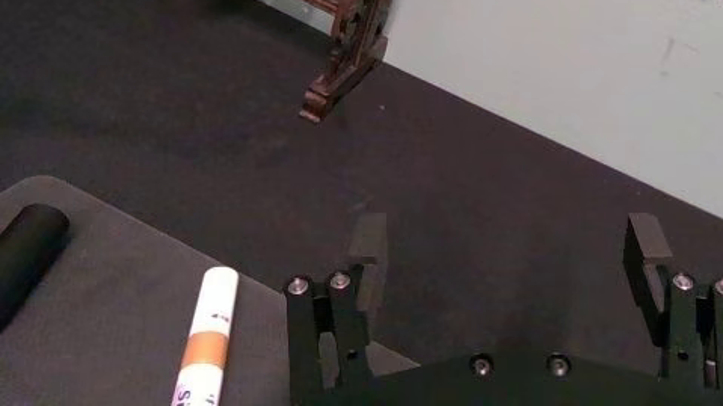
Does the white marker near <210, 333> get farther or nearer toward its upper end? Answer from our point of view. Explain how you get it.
Ends: upper <222, 267>; lower <196, 405>
Axis, lower to upper (right, down, forward): x=-0.08, y=-0.63, z=0.77
Result: Farther.

